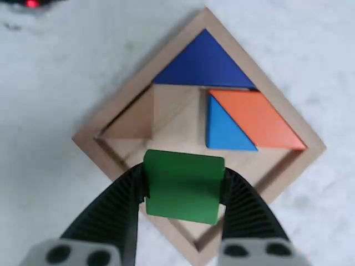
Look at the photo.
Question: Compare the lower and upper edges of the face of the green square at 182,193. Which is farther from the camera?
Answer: the lower edge

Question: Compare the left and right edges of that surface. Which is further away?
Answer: the left edge

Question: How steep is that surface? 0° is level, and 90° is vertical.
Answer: 23°

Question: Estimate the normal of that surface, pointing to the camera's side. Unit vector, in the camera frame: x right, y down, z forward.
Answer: x=-0.17, y=0.39, z=-0.91

